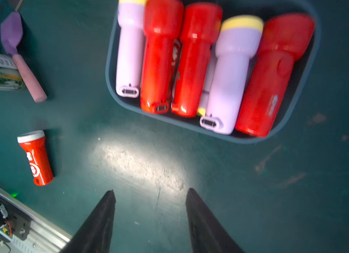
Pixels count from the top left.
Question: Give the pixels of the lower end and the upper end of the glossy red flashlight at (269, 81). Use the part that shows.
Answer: (250, 134) and (293, 13)

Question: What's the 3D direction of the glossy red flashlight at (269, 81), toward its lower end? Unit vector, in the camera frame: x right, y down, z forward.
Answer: x=-0.27, y=0.95, z=0.14

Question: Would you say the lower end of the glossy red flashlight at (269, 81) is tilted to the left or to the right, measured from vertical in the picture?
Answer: left

